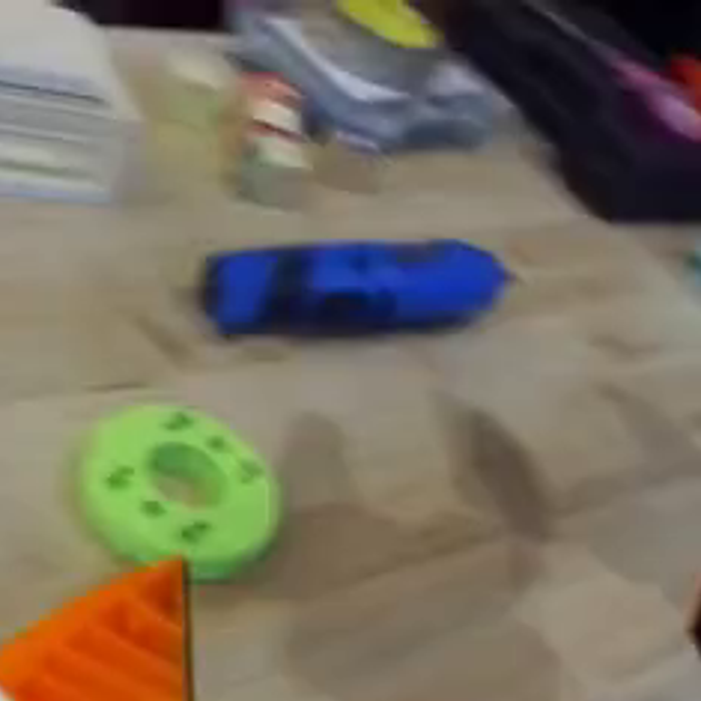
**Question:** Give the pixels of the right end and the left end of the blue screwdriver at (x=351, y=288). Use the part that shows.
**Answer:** (x=508, y=281) and (x=201, y=295)

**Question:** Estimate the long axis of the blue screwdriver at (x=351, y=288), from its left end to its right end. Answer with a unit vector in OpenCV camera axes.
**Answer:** (0.78, -0.05, 0.62)

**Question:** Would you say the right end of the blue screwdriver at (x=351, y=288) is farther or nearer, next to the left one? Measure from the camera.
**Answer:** farther

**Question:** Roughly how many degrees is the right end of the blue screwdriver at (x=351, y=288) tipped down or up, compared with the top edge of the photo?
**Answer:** up by 2°

